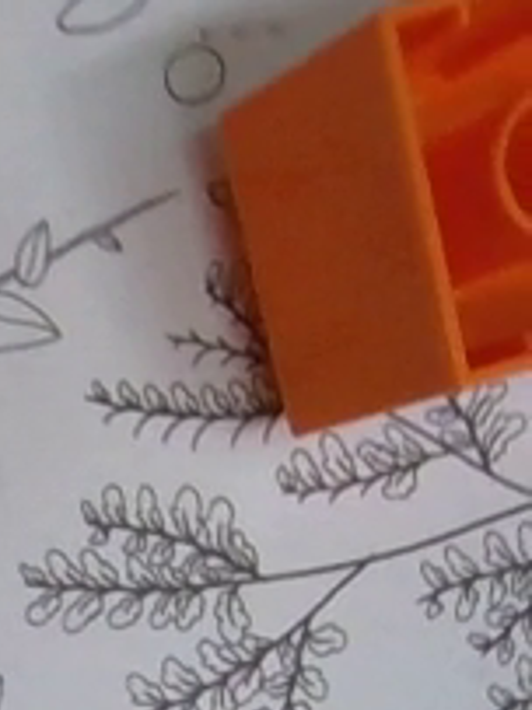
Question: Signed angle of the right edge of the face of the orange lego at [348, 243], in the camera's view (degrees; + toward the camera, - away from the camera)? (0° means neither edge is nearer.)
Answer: 47

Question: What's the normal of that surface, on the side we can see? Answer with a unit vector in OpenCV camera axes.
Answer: x=-0.74, y=0.19, z=-0.64

